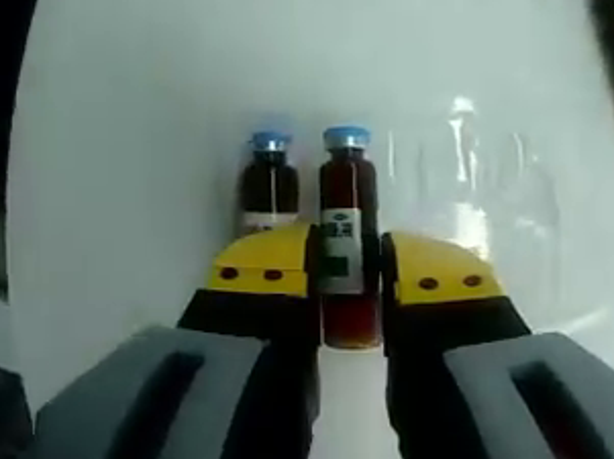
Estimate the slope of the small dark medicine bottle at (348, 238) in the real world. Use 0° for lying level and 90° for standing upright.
6 degrees.

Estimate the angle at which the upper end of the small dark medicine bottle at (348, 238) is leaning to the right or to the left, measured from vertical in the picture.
2 degrees to the left.

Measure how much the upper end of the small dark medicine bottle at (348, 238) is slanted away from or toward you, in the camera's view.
1 degree away from me.

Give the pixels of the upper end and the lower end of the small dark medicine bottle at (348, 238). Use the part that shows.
(346, 127) and (352, 348)

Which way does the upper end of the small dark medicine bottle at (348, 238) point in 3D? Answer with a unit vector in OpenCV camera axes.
[0.00, -1.00, 0.04]

